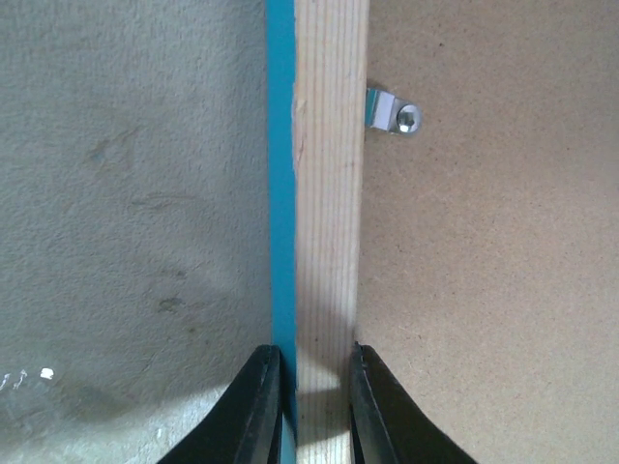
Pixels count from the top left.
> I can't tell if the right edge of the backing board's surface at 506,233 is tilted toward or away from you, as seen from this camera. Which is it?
away
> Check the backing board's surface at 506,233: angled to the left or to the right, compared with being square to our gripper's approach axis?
right
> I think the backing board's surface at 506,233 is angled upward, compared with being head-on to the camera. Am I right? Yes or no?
no
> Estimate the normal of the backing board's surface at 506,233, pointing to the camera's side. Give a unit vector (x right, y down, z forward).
x=0.36, y=0.23, z=-0.90
